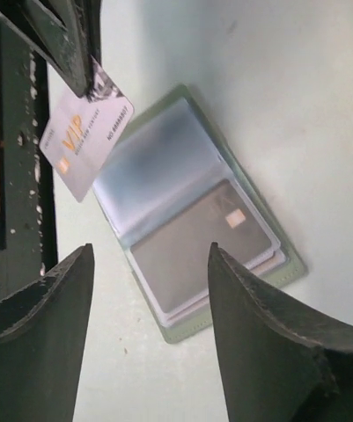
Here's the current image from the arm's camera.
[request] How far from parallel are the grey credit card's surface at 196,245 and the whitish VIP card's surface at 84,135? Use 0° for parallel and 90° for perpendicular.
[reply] 28°.
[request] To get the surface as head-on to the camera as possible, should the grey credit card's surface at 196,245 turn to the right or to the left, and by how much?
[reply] Turn it to the right by 18°.
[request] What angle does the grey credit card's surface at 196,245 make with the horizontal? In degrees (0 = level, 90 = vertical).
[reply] 1°.
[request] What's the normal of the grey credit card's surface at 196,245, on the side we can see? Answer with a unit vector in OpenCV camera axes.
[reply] [-0.36, -0.13, -0.92]
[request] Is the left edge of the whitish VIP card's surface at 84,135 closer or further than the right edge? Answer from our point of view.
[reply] Further.
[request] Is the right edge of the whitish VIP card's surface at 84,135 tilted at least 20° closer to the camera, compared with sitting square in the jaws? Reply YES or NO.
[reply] YES
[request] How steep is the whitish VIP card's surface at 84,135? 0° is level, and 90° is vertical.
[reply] 29°.
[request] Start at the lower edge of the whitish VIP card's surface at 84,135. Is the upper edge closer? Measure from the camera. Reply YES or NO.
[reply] YES
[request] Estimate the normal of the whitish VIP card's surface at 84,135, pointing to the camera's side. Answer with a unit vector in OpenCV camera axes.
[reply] [-0.61, 0.24, -0.75]
